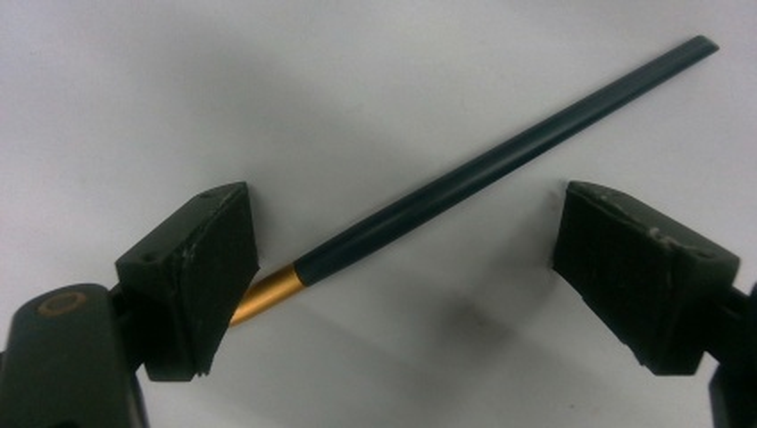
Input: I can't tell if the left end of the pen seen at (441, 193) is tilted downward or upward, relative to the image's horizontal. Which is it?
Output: down
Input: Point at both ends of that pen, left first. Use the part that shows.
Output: (225, 315) and (712, 40)
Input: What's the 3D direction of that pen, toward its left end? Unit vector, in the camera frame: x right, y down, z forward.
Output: [-0.87, 0.49, 0.08]
